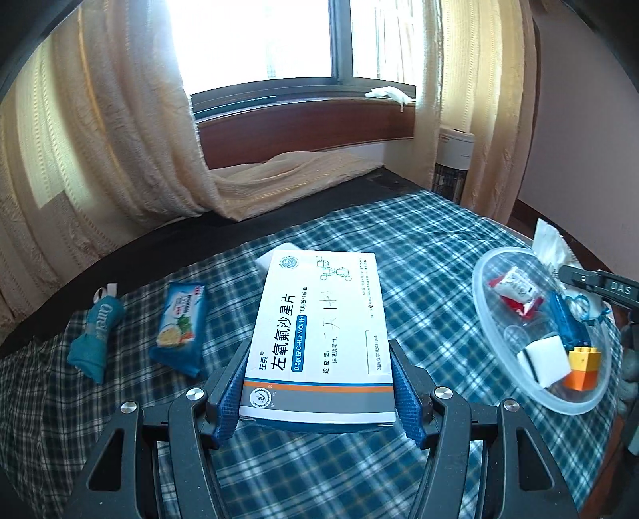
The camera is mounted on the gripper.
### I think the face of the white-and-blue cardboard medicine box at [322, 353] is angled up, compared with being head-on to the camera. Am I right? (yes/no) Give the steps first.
Normal (right, down, forward): x=0.03, y=-0.73, z=-0.68
Result: Yes

